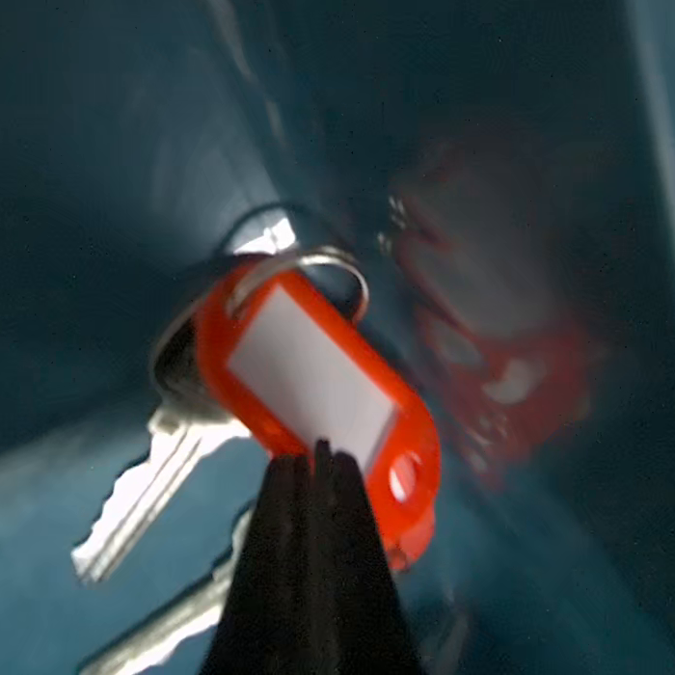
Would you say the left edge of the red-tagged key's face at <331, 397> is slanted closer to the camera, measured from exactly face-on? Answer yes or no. yes
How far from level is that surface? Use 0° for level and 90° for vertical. 21°
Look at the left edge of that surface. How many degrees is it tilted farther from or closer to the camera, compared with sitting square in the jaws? closer to the camera by 19°
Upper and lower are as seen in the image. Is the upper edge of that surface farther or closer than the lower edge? closer
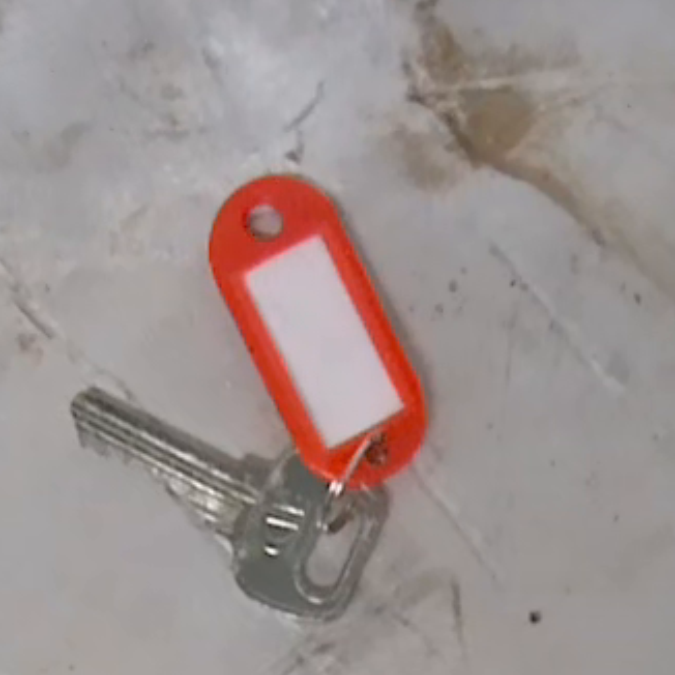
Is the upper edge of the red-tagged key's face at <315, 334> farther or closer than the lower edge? farther
